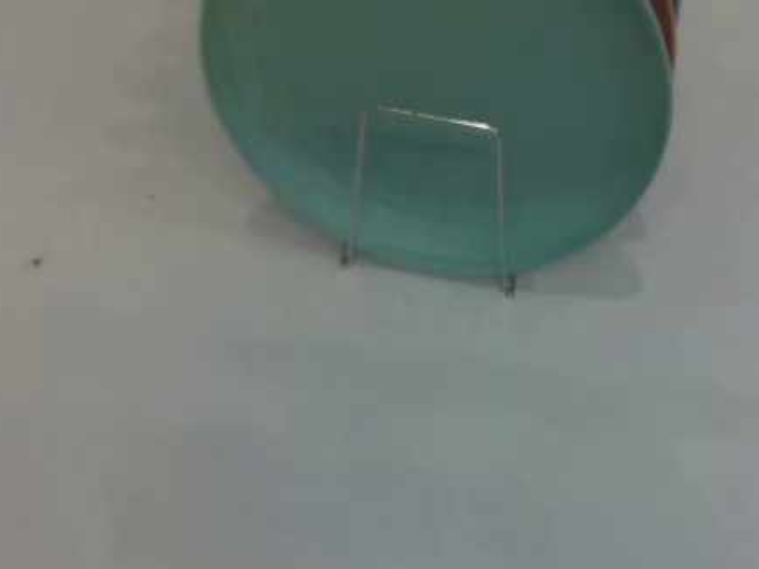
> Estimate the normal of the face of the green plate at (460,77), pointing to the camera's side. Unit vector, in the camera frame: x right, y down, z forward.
[-0.22, 0.61, -0.76]
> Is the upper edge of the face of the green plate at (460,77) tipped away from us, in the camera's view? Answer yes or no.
no
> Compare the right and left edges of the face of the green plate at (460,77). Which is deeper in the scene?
left
